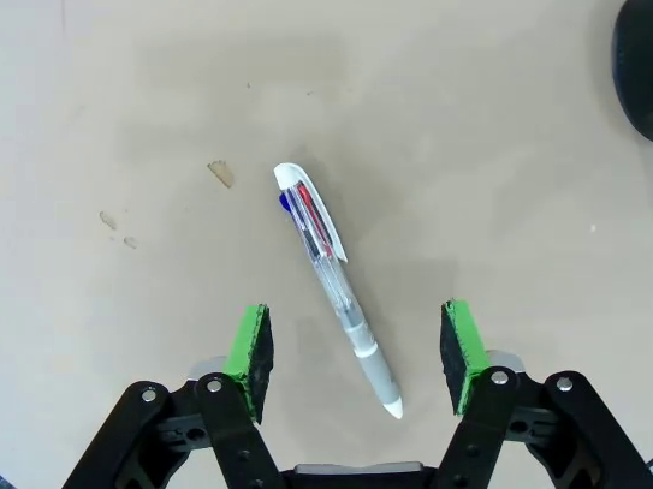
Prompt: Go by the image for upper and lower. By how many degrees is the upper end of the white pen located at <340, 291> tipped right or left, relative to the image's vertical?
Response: Left by 23°.

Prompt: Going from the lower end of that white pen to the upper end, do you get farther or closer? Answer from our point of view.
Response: Closer.

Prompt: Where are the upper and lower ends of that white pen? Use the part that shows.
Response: <286, 161> and <397, 419>

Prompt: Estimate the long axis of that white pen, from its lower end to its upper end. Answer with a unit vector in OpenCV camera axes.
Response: [-0.36, -0.85, -0.38]

